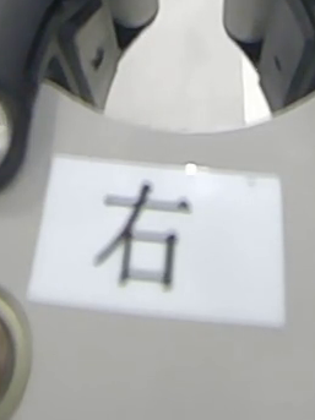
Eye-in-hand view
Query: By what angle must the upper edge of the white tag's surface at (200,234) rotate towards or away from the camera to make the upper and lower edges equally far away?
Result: Turn it towards the camera by 7 degrees
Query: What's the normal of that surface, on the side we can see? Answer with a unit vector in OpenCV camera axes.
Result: (-0.04, -0.15, -0.99)
